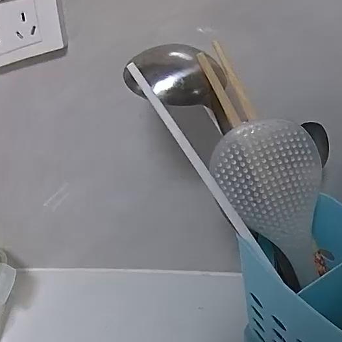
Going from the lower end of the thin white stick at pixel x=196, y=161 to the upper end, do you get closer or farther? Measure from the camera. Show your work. Ends: upper x=128, y=63; lower x=264, y=262
Axis, lower to upper (right, down, forward): (-0.57, -0.78, -0.25)
Result: closer
